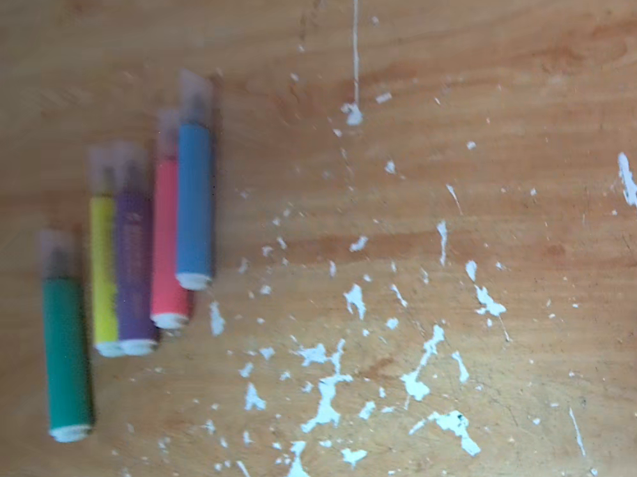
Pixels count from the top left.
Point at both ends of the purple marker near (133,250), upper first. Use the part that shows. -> (132,143) and (134,355)
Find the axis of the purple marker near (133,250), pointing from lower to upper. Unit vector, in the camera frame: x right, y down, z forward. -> [-0.07, -0.87, 0.50]
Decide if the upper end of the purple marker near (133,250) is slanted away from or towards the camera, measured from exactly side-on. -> Away from the camera.
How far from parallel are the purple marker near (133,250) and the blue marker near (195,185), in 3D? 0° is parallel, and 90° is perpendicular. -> 6°.
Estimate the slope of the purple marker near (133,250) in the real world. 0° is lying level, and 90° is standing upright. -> 2°.
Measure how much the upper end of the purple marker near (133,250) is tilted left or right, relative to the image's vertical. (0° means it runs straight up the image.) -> 1° left.
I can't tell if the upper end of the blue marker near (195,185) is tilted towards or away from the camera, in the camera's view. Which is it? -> Away from the camera.
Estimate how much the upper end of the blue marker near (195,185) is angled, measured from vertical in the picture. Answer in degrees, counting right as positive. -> 0
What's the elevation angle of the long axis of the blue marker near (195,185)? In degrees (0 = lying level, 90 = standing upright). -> 0°.
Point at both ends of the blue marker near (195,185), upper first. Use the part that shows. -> (196,73) and (194,290)
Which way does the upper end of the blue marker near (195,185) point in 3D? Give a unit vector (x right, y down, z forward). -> [-0.01, -0.91, 0.42]
